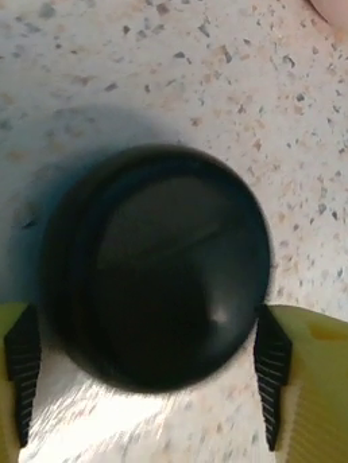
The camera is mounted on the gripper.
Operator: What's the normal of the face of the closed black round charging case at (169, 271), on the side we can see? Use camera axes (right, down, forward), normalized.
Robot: [0.53, 0.04, -0.85]
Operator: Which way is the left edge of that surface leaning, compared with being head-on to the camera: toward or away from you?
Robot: Toward.
